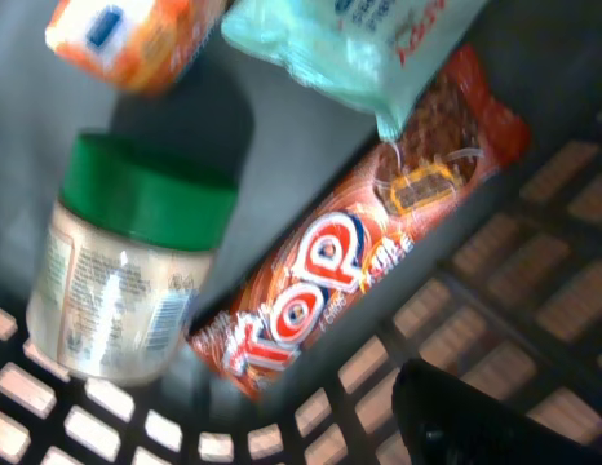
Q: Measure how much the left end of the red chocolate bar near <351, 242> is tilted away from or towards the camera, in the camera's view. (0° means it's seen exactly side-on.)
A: 2° away from the camera
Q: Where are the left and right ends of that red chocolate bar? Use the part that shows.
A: <216, 373> and <519, 78>
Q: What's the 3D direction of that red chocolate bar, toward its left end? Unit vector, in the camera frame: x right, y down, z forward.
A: (-0.69, 0.72, 0.09)
